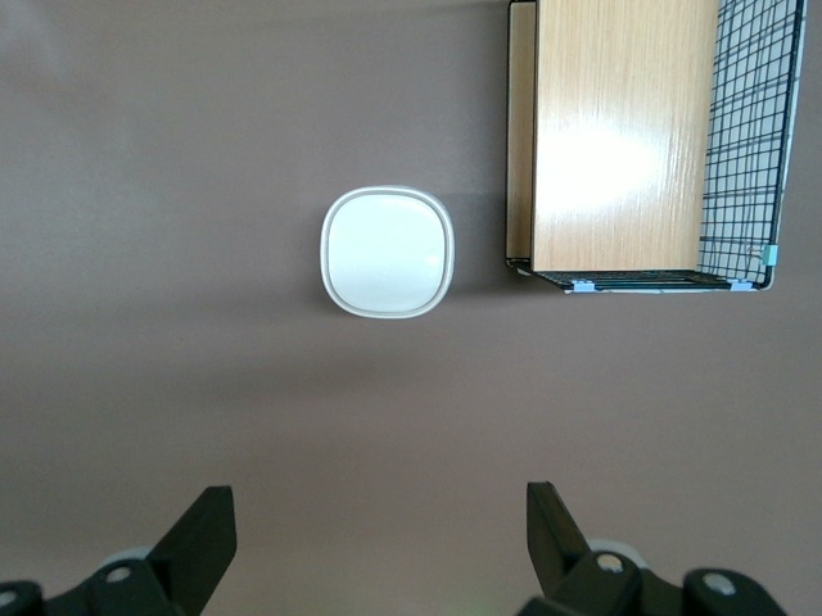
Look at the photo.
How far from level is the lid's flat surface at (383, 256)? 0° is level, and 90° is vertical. 1 deg.
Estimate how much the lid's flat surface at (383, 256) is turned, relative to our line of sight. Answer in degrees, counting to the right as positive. -3
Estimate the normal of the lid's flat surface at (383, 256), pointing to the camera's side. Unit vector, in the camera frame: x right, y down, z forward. (0.00, 0.16, -0.99)
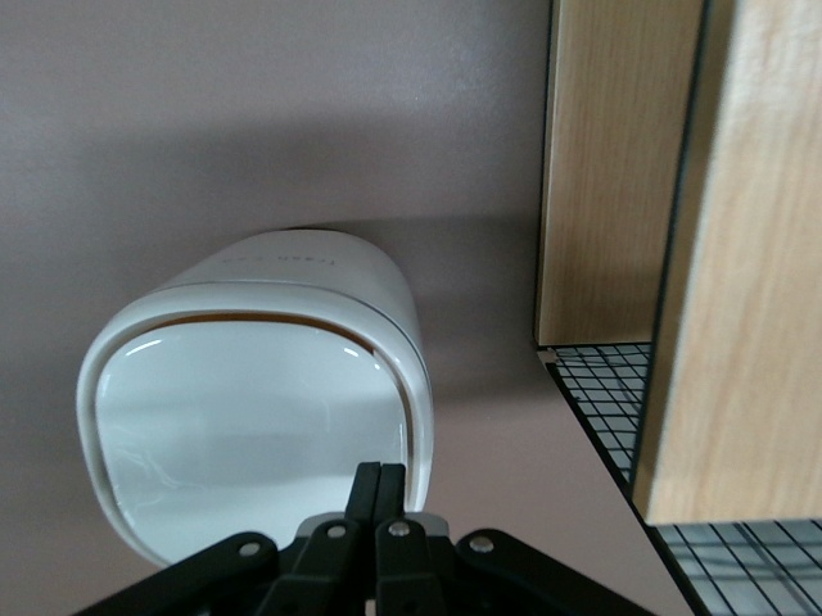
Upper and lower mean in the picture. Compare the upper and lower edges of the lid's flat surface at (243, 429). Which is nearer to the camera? Upper.
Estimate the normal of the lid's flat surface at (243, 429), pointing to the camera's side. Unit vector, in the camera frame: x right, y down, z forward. (0.03, 0.34, -0.94)
